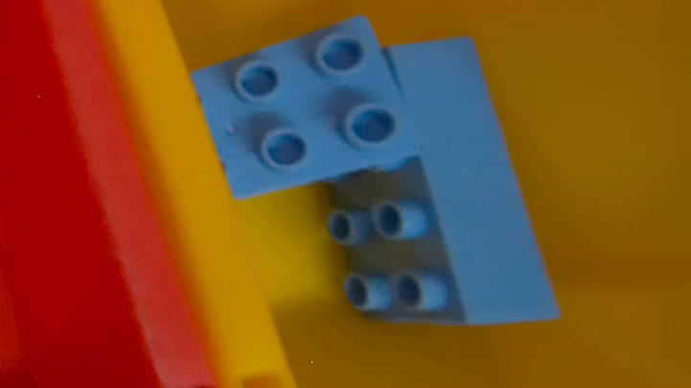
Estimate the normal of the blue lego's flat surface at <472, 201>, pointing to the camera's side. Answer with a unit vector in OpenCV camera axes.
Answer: (0.52, -0.12, -0.84)
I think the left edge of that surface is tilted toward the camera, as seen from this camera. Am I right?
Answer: Yes.
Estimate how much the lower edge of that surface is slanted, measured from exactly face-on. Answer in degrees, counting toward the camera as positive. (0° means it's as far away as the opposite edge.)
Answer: 8
